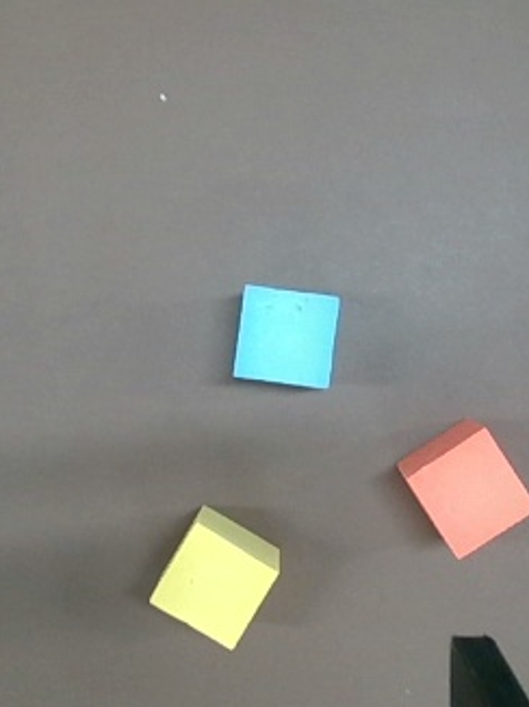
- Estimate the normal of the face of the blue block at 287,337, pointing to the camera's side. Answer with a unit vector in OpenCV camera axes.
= (0.00, -0.02, -1.00)
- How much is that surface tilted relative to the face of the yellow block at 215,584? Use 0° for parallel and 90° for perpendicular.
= 3 degrees
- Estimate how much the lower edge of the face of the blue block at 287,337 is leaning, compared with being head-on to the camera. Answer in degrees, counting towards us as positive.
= 2
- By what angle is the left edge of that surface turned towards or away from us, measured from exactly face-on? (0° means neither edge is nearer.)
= towards by 2 degrees
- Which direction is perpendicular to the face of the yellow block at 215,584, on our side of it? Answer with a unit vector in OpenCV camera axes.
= (-0.04, 0.01, -1.00)
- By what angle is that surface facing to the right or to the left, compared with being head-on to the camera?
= left by 6 degrees
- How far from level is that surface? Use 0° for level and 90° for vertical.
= 2 degrees
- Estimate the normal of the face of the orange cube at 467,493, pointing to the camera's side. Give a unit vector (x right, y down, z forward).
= (-0.14, 0.05, -0.99)
